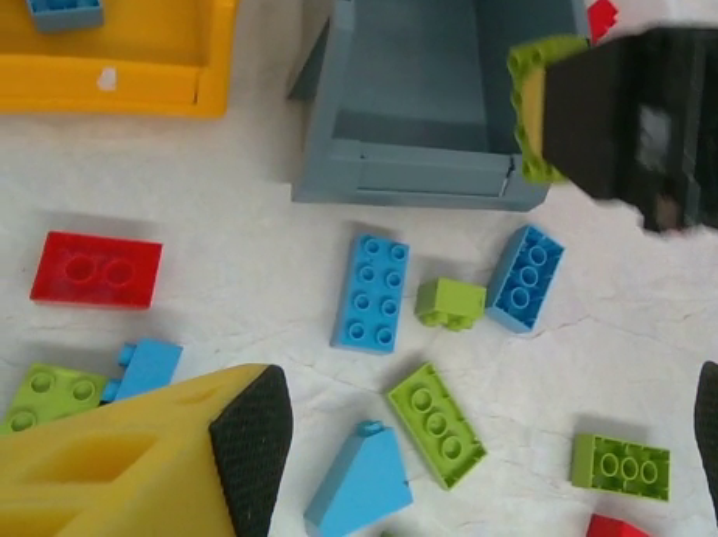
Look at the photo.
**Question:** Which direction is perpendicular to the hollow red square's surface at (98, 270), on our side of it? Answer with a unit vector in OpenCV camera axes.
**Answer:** [0.30, -0.10, -0.95]

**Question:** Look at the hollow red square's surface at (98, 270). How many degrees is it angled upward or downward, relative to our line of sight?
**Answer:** Up by 6°

